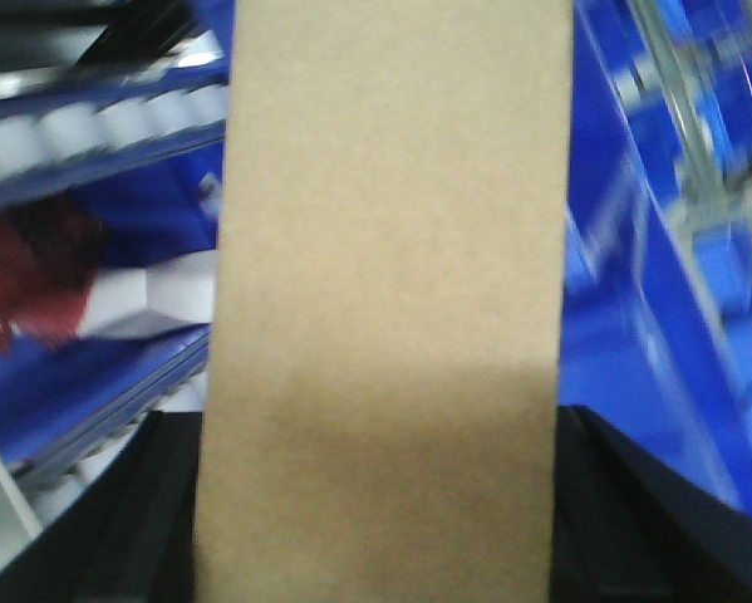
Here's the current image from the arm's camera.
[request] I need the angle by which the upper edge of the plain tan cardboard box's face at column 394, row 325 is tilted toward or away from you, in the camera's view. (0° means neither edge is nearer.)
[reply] Away by 2°
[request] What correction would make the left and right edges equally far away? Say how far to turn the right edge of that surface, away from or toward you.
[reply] Turn it away from me by 2°
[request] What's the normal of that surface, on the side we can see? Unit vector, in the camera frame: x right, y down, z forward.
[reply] [-0.06, -0.07, -1.00]
